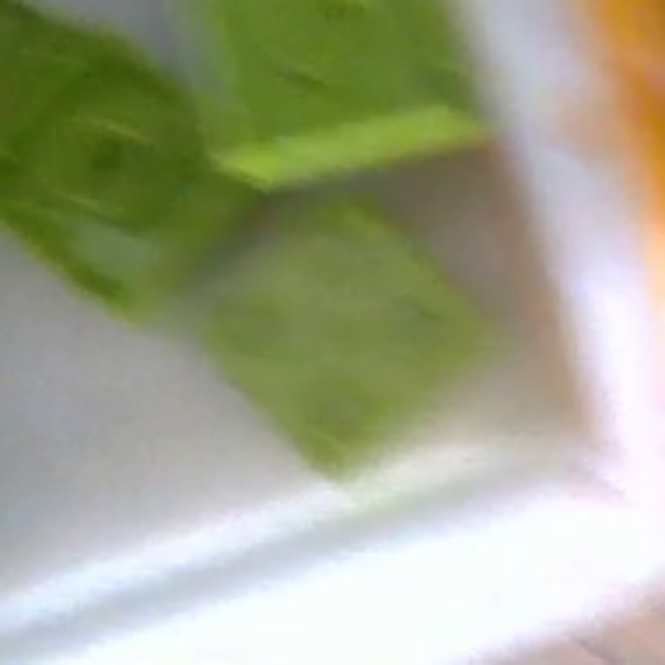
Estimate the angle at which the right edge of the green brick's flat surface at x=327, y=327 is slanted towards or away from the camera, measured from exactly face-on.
8° towards the camera
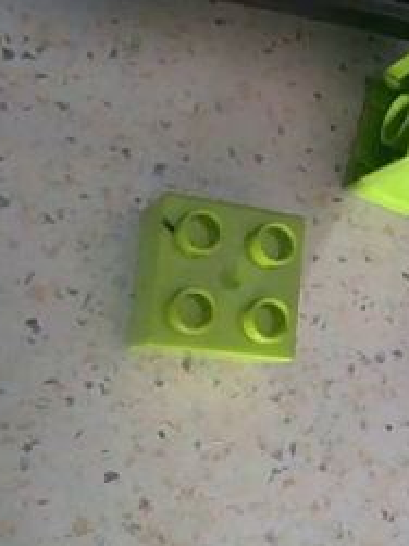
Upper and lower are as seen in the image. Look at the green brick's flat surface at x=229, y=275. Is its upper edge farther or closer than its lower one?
Farther
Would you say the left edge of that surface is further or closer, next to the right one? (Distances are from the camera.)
Closer
